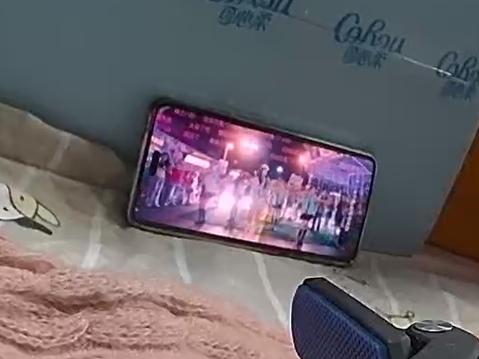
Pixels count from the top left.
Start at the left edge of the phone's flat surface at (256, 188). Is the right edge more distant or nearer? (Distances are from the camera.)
more distant
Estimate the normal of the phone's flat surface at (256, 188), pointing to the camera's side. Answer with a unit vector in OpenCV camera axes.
[0.46, 0.00, -0.89]
